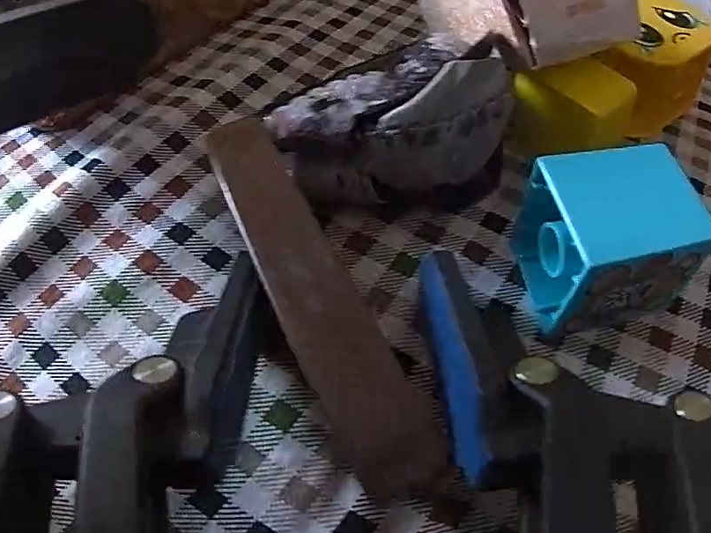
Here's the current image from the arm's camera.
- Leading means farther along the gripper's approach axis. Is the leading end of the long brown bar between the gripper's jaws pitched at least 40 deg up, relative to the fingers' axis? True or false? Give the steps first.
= Ends: upper x=231, y=121; lower x=418, y=493
Axis, lower to upper (right, down, forward): (-0.42, -0.75, 0.50)
Fingers: (-0.03, -0.49, 0.87)
Result: false
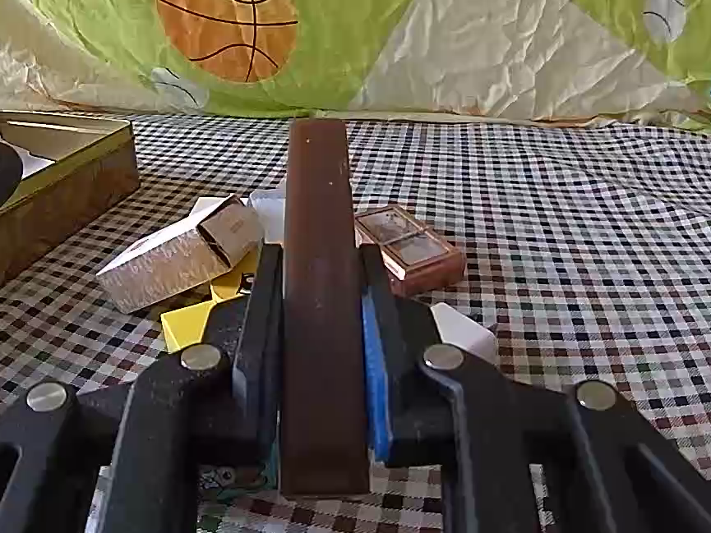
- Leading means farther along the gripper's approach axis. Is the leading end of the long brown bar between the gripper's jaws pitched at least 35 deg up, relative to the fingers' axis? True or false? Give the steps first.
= Ends: upper x=318, y=119; lower x=325, y=496
Axis, lower to upper (right, down, forward): (-0.06, -0.84, 0.54)
Fingers: (-0.07, -0.51, 0.86)
Result: false
